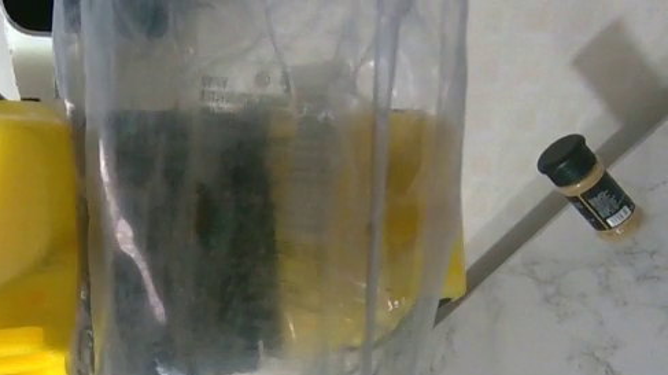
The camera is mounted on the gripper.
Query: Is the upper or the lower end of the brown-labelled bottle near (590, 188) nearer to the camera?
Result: the upper end
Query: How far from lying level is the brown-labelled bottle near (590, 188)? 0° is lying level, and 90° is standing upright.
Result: 87 degrees
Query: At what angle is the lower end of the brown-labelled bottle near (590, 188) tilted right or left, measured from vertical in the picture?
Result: right by 40 degrees
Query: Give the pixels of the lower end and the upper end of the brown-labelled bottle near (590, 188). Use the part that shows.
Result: (628, 234) and (552, 143)
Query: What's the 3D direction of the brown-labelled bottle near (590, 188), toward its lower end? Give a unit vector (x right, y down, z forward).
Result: [0.70, 0.65, 0.30]
